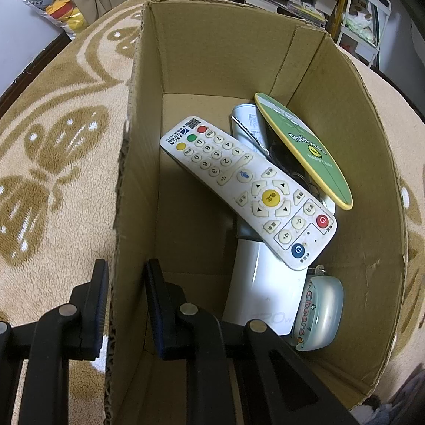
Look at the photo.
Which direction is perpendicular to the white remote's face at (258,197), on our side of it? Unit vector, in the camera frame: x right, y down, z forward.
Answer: x=-0.22, y=-0.43, z=-0.88
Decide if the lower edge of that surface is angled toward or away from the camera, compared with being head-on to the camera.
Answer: Toward.
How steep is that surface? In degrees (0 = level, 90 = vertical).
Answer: 21°.
